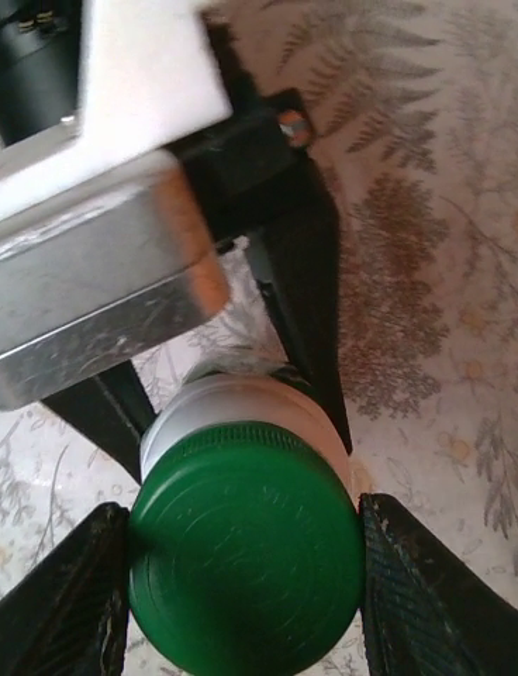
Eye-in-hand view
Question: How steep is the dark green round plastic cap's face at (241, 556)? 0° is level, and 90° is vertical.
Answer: 9°

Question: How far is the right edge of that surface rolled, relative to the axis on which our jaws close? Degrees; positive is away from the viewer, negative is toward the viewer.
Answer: -1

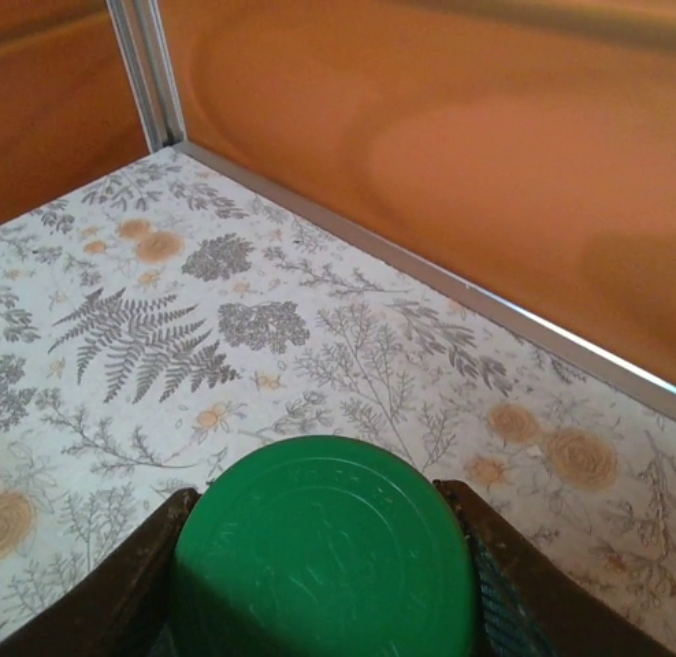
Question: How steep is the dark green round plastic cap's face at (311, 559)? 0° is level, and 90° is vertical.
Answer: 7°

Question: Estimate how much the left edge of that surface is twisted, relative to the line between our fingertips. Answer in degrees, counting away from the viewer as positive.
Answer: 4

